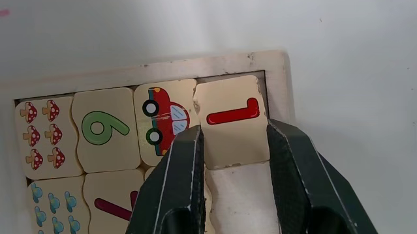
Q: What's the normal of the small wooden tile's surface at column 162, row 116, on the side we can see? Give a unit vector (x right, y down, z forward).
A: [-0.08, 0.06, -0.99]
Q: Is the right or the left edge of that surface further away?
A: The left edge.
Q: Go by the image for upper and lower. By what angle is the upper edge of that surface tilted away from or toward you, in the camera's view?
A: Toward me by 4 degrees.
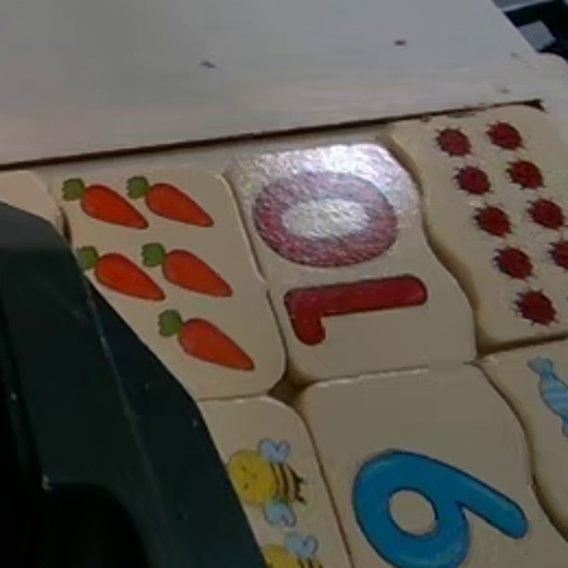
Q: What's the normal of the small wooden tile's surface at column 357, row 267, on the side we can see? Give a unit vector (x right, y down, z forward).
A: [0.36, -0.36, -0.86]
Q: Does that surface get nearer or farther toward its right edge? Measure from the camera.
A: Farther.
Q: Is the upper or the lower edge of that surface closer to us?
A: The lower edge.
